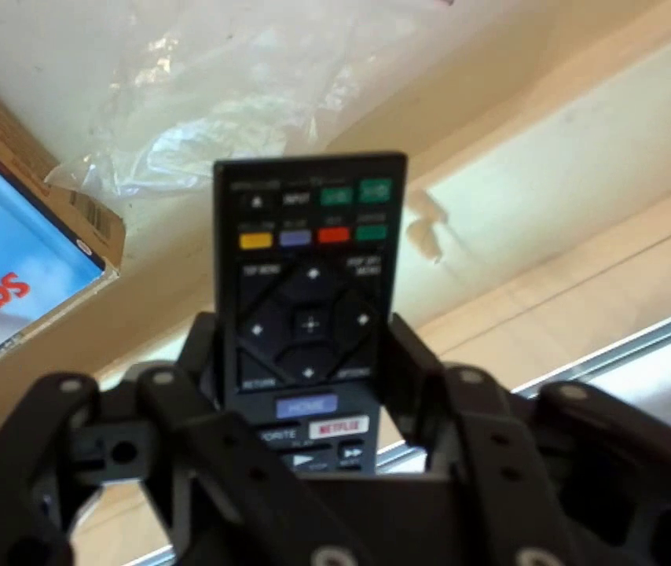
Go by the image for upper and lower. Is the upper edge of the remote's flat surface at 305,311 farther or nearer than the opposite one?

nearer

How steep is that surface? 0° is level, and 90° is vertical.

20 degrees

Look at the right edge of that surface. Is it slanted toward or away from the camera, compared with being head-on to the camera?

away

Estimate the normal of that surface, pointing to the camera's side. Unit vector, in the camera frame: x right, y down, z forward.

(0.35, 0.29, -0.89)

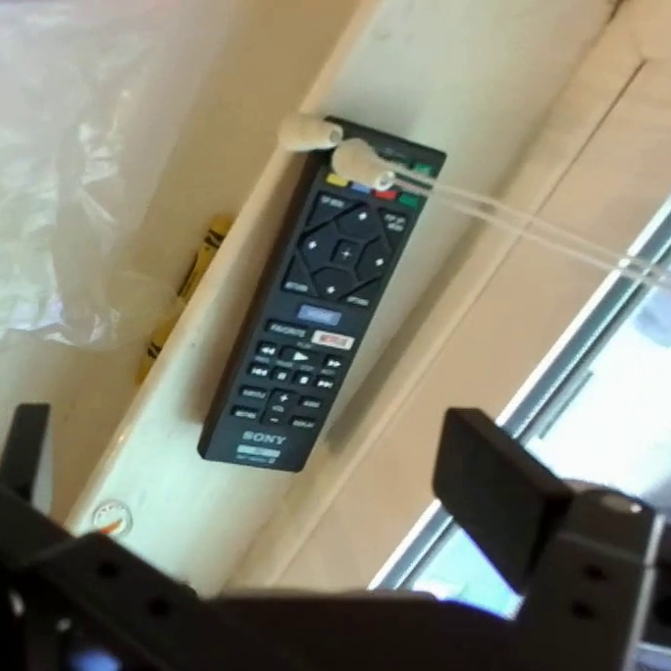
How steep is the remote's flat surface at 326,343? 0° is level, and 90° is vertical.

2 degrees

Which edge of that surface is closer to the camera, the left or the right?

left

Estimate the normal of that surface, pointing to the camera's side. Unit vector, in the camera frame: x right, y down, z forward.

(0.44, 0.41, -0.80)

